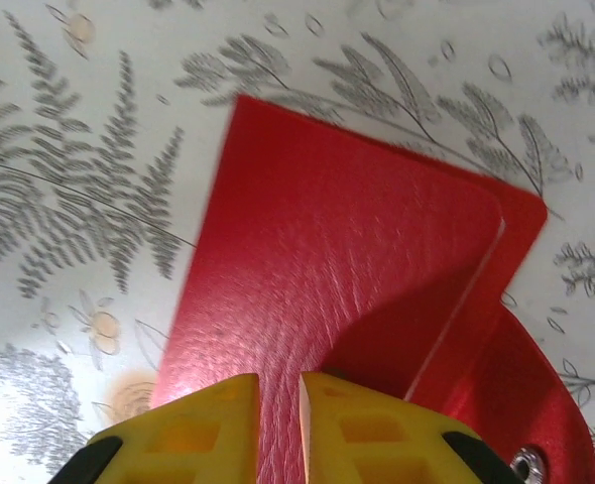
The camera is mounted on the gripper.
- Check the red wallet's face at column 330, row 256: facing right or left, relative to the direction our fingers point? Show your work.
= Normal (right, down, forward): x=-0.24, y=0.20, z=-0.95
Fingers: x=-0.06, y=-0.42, z=0.90
Result: Left
